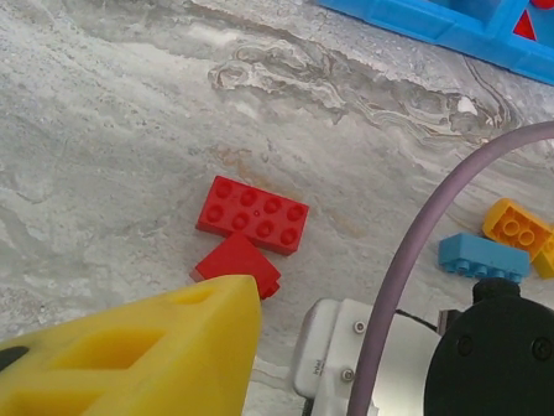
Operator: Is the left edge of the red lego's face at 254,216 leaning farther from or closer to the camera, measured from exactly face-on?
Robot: closer to the camera
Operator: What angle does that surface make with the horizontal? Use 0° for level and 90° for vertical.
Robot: 3°
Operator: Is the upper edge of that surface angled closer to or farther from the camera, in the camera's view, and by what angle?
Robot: farther from the camera by 11°
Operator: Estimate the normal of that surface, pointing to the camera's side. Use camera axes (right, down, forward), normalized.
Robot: [0.22, -0.20, -0.95]
